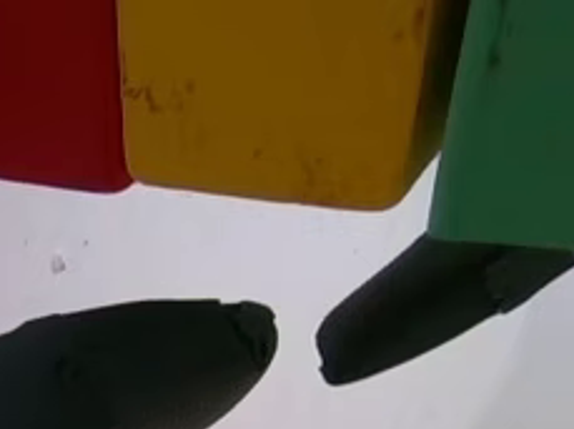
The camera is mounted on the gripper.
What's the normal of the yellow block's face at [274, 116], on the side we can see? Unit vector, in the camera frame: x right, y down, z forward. (-0.32, 0.45, -0.83)
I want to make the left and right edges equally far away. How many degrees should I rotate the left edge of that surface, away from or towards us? turn it towards us by 21°
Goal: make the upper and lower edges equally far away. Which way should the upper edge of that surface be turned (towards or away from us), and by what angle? turn it away from us by 24°
